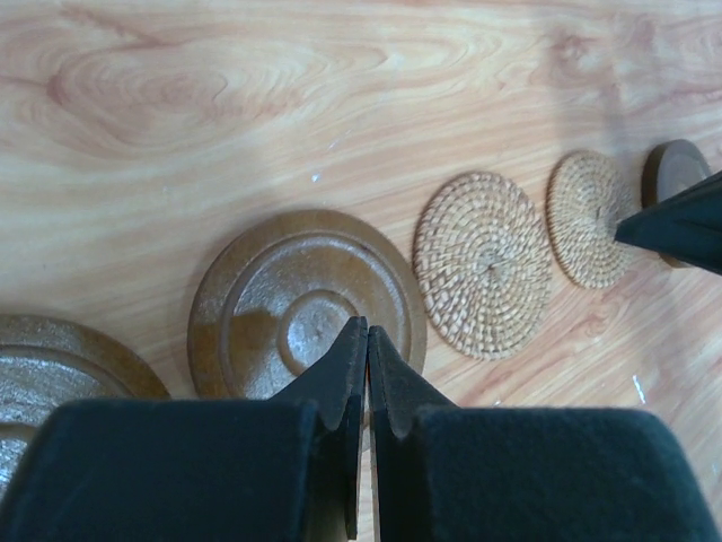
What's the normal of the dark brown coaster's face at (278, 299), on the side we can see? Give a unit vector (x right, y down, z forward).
x=0.50, y=-0.03, z=-0.86
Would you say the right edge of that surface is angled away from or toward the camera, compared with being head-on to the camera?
Away.
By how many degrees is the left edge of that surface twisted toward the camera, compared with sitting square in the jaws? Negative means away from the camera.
31
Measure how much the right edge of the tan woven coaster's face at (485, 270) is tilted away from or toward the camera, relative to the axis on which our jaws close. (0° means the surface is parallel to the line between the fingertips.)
Away by 31 degrees.
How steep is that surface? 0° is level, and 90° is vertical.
0 degrees.
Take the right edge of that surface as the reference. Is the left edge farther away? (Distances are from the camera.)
No.
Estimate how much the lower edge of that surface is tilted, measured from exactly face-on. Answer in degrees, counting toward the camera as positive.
6
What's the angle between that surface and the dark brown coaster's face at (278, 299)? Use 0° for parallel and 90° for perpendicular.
3 degrees.
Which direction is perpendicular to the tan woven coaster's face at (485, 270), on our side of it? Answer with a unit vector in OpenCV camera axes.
x=0.50, y=-0.07, z=-0.86
